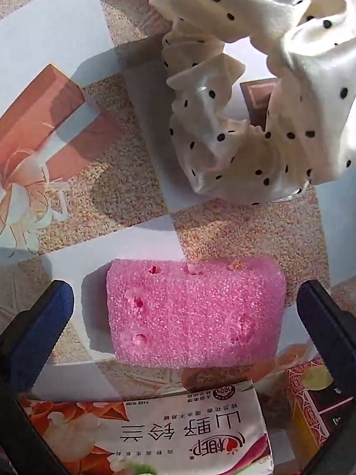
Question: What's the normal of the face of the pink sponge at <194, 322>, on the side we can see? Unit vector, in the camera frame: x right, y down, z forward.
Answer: x=-0.03, y=0.24, z=-0.97

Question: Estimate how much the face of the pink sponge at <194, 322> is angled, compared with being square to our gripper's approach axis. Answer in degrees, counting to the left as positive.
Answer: 1

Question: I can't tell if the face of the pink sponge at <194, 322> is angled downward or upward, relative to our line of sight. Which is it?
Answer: down

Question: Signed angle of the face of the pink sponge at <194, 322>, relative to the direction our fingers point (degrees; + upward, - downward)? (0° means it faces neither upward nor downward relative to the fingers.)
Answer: 8

